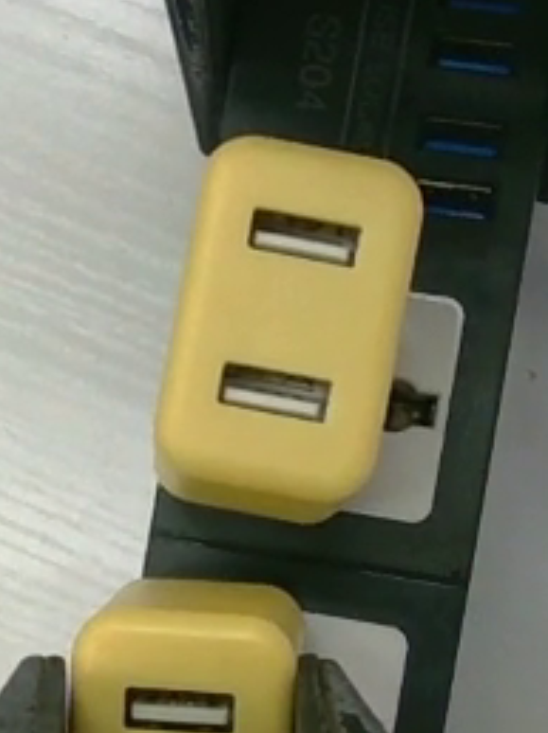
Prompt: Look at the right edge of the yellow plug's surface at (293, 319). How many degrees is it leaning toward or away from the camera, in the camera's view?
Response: Away from the camera by 3°

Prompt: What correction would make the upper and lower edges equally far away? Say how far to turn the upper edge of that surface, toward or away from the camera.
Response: Turn it toward the camera by 10°

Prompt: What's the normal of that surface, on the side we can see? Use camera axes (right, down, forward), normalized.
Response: (0.04, -0.14, -0.99)

